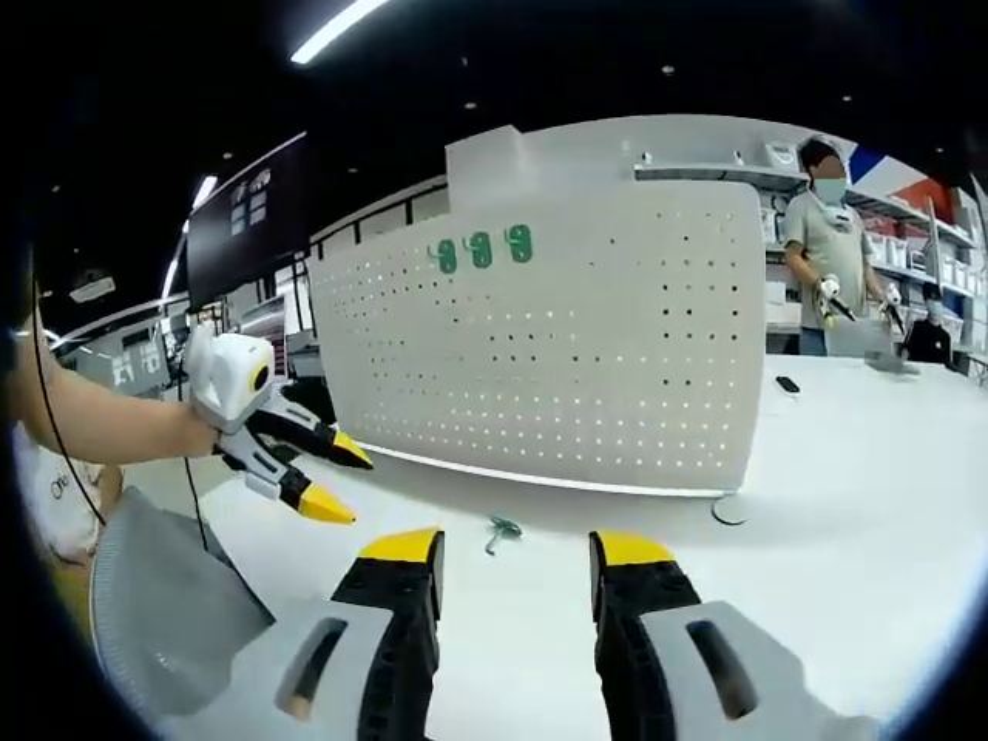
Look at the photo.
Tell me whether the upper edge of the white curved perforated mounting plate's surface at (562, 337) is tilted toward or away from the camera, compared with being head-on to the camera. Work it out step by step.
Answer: Normal (right, down, forward): [-0.45, 0.28, -0.85]
Result: Toward
